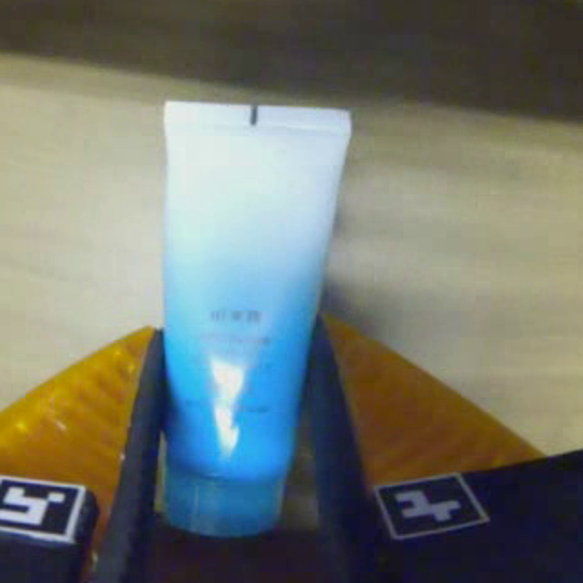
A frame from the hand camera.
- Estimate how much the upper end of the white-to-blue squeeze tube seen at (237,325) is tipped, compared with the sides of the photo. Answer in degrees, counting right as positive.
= 3
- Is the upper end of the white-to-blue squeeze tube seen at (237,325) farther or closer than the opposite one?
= closer
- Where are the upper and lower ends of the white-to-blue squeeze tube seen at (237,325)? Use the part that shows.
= (249,104) and (224,537)
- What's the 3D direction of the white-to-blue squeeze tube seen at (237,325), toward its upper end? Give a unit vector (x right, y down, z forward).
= [0.06, -0.96, -0.26]
